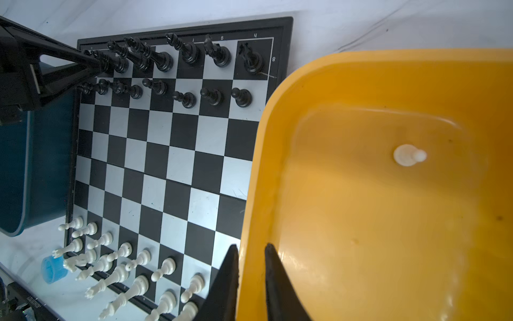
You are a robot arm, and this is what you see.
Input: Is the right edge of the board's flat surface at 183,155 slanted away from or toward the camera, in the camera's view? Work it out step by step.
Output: Normal (right, down, forward): x=-0.32, y=0.05, z=-0.95
Result: toward the camera
